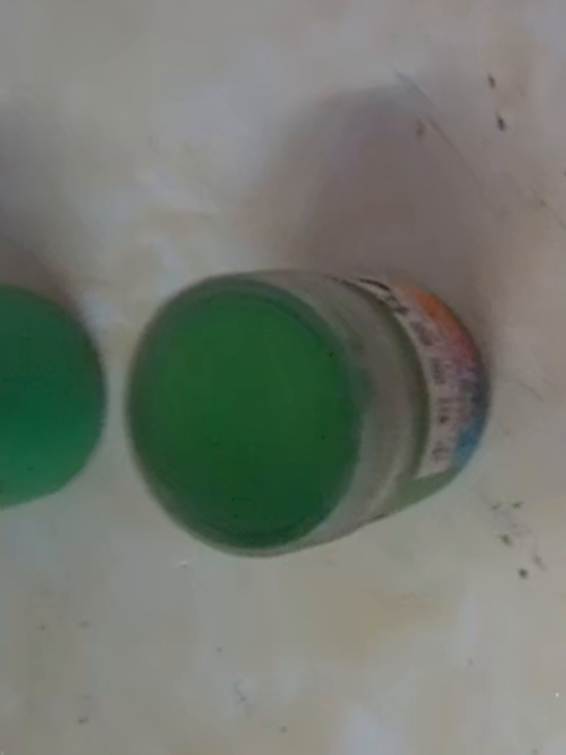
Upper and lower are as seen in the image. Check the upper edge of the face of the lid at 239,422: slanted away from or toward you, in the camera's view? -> Toward me
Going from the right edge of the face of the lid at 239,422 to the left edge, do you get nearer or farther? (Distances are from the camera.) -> Farther
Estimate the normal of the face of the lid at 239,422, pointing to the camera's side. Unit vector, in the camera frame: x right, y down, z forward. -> (-0.56, 0.15, -0.81)
